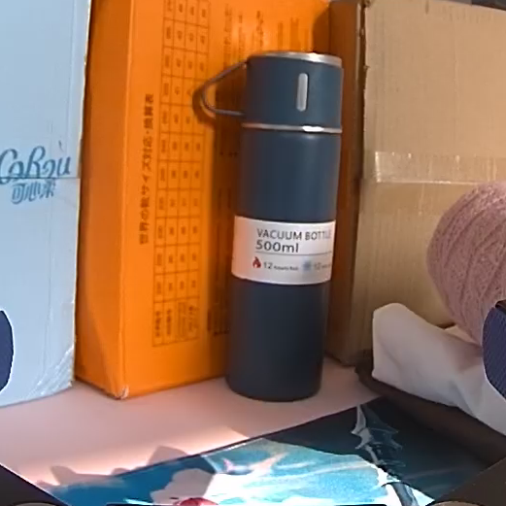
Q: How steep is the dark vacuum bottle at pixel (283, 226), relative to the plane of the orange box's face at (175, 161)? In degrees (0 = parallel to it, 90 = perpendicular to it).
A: 3°
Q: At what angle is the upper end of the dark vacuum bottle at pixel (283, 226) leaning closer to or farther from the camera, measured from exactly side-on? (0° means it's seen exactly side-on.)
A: 7° closer to the camera
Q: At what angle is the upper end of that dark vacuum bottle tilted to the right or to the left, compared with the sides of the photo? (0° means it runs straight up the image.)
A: 5° to the right
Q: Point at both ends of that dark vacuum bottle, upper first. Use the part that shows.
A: (298, 51) and (266, 400)
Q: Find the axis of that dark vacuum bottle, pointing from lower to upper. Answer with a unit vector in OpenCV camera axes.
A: (0.09, -0.98, -0.16)
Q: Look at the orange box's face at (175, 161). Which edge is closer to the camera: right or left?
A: the left edge
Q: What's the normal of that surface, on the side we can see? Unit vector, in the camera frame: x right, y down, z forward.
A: (0.72, 0.12, -0.68)
